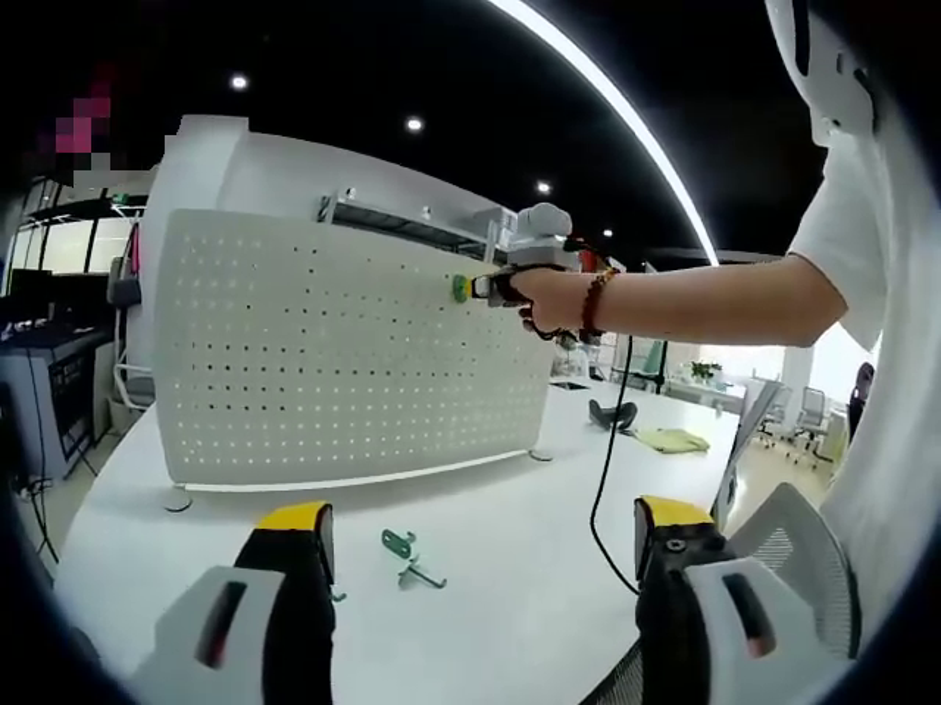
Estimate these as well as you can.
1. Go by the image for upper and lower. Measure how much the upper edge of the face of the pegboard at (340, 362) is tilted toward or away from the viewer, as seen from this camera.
Toward by 11 degrees
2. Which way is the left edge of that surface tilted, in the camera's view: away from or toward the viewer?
Toward
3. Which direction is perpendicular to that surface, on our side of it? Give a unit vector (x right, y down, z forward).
(0.59, 0.16, -0.79)
